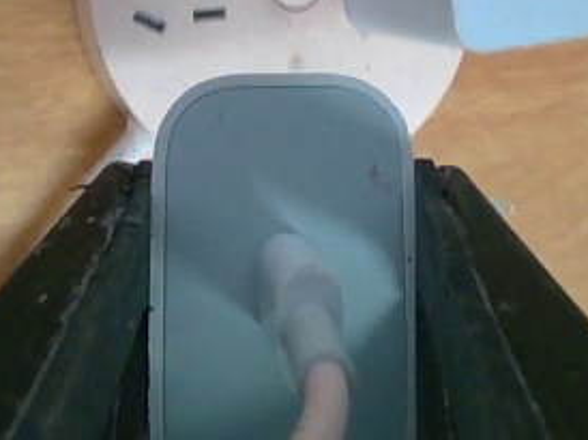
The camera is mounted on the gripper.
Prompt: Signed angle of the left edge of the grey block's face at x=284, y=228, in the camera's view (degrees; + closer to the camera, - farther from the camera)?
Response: 4

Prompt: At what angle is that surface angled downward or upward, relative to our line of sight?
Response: 10 deg downward.

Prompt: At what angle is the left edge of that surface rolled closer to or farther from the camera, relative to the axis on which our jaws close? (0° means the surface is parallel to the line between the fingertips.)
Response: 4 deg closer to the camera.

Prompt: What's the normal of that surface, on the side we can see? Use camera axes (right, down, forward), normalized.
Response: [0.08, 0.16, -0.98]

